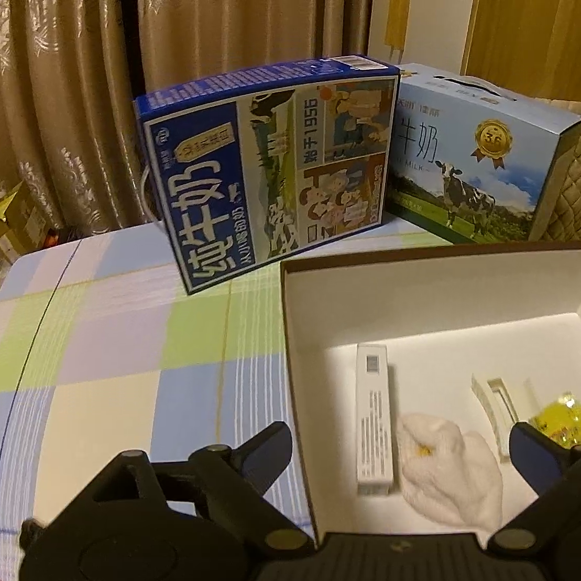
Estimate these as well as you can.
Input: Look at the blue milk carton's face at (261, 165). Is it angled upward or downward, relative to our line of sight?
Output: Down
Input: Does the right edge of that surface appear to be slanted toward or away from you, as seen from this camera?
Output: Away
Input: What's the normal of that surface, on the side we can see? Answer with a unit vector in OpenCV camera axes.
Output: (0.42, 0.60, -0.68)
